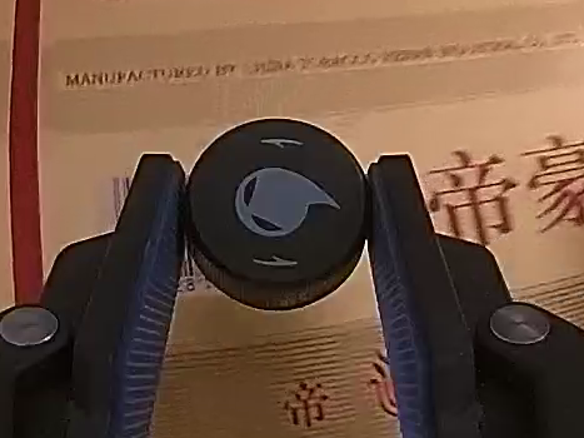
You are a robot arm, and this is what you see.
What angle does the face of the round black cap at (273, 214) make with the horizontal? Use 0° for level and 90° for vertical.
4 deg
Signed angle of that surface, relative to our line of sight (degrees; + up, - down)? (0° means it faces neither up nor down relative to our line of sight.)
15
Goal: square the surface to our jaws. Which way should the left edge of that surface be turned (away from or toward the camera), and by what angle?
turn it away from the camera by 4 deg
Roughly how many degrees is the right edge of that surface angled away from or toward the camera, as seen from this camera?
away from the camera by 4 deg
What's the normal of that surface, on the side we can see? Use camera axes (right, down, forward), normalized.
x=0.09, y=-0.25, z=-0.96
